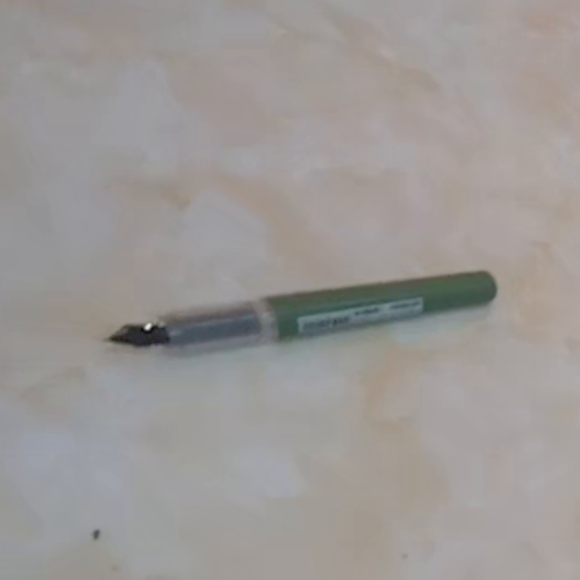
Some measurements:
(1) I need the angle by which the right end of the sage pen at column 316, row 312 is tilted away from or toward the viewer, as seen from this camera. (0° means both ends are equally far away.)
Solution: 18 degrees away
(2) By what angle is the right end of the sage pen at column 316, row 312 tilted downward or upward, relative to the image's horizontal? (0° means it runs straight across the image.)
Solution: 8 degrees up
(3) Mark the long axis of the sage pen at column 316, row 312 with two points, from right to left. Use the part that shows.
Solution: column 496, row 286 and column 111, row 341
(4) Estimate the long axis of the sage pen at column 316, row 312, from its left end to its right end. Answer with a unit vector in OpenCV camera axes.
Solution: x=0.94, y=-0.20, z=0.29
